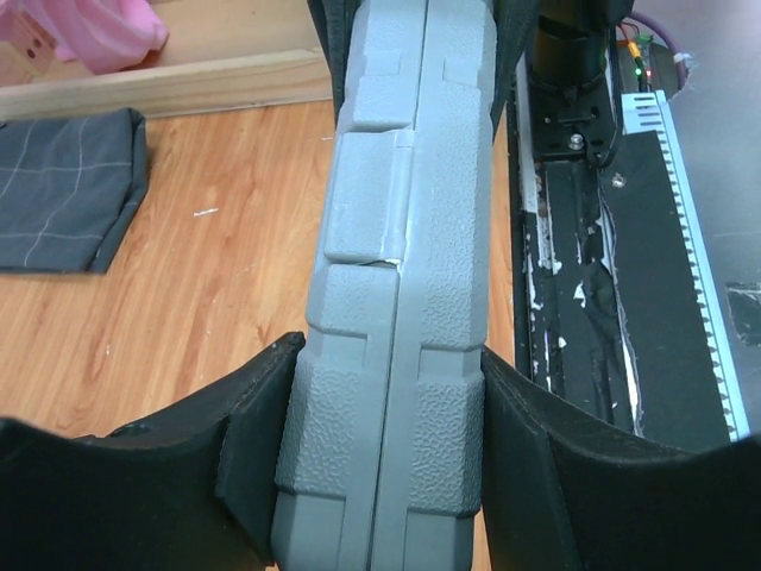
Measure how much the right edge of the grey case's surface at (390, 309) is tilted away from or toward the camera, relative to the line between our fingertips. 2° toward the camera.
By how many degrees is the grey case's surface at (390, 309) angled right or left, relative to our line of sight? 2° left.
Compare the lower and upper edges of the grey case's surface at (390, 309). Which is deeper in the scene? The upper edge.
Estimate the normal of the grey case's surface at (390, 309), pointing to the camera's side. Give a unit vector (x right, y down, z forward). (-0.06, -0.36, -0.93)
